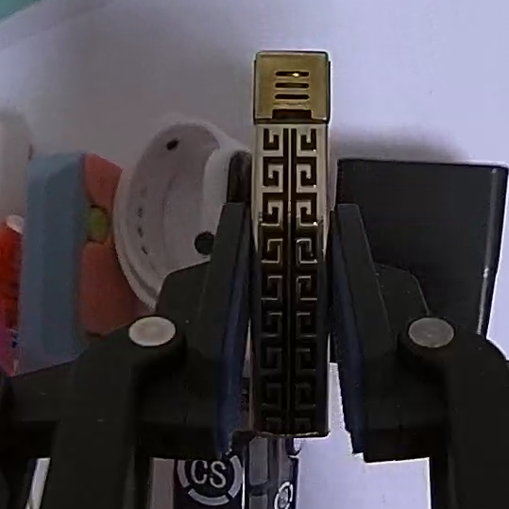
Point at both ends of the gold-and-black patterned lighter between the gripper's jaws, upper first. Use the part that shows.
(x=294, y=50) and (x=288, y=438)
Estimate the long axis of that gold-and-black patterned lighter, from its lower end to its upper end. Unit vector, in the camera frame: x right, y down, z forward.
x=0.02, y=-1.00, z=-0.04
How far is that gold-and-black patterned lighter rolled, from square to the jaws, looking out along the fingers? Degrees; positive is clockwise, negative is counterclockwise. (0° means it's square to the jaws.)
1
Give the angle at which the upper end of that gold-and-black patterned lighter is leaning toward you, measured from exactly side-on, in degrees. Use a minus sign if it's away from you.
2
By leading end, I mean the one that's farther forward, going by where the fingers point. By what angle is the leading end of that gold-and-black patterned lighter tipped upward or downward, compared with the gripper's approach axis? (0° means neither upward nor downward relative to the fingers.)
59 deg up
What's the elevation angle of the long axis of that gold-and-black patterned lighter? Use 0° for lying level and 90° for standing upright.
7 deg
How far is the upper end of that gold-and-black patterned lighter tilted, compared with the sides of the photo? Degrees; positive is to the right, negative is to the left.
1
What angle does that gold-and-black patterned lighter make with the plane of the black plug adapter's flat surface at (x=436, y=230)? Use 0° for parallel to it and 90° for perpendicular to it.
2 deg
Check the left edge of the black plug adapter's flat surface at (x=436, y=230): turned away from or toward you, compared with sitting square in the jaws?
away
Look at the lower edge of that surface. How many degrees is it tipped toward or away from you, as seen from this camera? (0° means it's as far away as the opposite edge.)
2 deg toward
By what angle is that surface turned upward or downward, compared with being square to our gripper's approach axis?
33 deg up
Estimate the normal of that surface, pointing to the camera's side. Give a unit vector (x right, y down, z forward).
x=-0.30, y=0.00, z=-0.95
